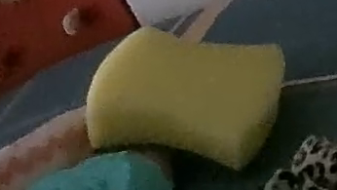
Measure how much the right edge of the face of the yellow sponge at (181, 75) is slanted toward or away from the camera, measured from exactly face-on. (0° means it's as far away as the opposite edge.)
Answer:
0 deg.
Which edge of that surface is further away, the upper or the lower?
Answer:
The upper edge.
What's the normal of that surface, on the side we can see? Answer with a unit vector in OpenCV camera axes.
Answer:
x=-0.02, y=-0.72, z=-0.69
